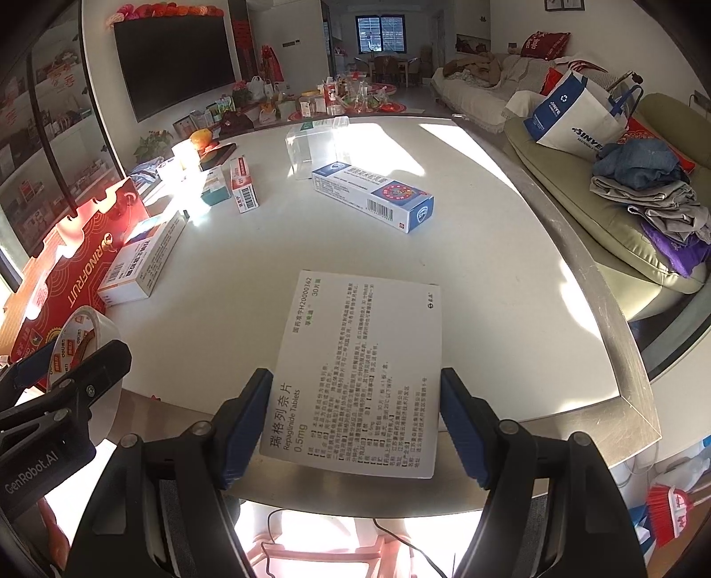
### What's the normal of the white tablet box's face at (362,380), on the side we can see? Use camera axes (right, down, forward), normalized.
(-0.02, -0.53, -0.85)

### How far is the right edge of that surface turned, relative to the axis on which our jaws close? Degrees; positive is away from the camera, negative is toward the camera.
-1

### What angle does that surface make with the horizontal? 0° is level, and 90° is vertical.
10°

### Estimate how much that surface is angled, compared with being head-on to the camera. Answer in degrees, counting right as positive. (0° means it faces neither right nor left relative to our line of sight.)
0

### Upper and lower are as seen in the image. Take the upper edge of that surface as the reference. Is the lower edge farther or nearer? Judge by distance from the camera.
nearer

